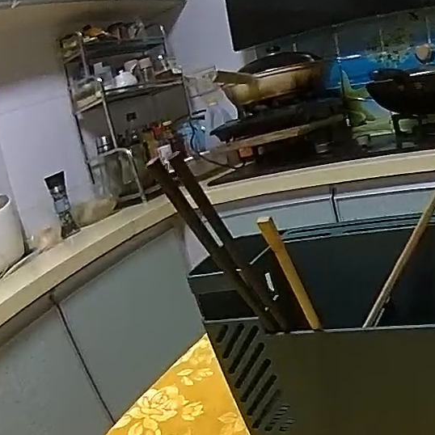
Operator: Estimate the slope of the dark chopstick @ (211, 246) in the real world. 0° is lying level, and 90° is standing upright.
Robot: 68°.
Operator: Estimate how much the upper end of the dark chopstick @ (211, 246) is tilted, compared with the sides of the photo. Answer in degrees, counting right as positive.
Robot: -36
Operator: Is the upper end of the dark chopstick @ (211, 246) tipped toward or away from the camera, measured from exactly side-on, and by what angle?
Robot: 27° toward.
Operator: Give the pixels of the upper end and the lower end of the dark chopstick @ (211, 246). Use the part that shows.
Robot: (150, 160) and (275, 331)
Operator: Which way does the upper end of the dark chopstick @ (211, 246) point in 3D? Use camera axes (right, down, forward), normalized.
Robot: (-0.53, -0.75, -0.40)
